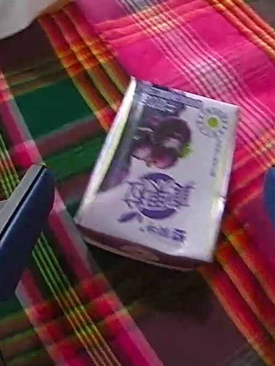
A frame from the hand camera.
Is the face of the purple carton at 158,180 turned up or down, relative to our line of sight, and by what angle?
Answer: 21° up
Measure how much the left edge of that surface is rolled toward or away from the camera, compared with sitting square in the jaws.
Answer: 7° toward
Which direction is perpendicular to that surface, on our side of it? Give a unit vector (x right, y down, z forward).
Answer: x=0.08, y=-0.35, z=-0.94
